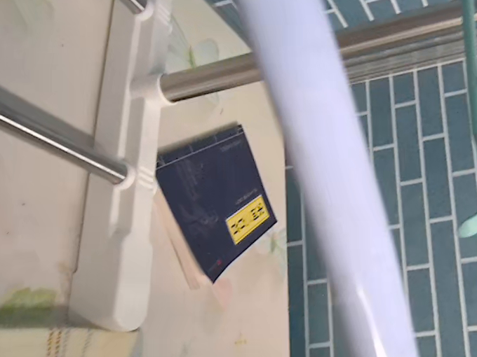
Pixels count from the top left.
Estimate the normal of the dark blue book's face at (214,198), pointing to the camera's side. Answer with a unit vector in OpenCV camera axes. [0.82, -0.18, -0.54]
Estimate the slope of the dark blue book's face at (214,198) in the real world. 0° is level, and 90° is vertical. 2°.
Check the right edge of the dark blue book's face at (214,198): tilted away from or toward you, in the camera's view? Away from me.
